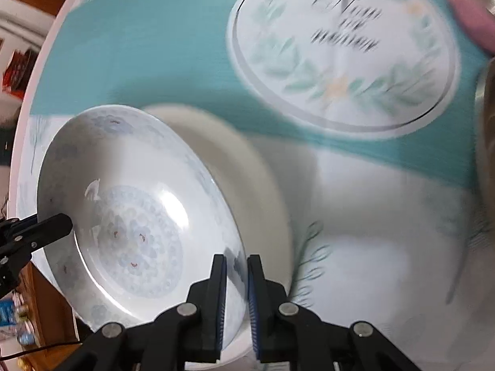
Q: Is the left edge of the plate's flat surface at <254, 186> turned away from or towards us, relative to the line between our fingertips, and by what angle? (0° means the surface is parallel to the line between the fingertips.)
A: 19° away.
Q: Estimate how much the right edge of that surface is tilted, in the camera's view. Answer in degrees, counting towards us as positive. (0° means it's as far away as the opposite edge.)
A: 15
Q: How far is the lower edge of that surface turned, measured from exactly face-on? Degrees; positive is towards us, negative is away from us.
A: 2
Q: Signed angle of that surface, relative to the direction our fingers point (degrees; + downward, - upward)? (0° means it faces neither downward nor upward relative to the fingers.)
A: -14
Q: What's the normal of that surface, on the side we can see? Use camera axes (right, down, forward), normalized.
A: (-0.28, -0.04, -0.96)
